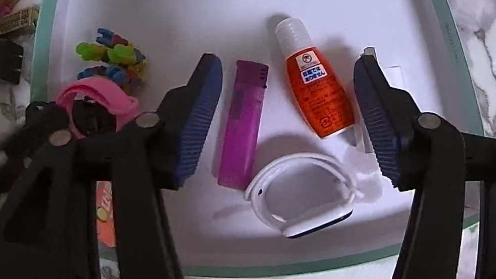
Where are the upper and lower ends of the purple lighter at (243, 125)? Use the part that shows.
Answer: (253, 61) and (234, 188)
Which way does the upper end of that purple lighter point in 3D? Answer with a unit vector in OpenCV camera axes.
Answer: (0.15, -0.98, -0.09)
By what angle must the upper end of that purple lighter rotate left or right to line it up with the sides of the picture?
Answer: Turn it 9° left
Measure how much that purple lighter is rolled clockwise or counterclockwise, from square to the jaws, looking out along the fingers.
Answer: 10° clockwise
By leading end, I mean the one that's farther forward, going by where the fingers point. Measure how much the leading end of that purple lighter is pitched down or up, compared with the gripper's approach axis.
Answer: 50° up
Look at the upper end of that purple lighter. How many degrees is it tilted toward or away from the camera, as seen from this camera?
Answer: 3° toward
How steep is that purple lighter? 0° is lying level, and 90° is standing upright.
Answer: 3°
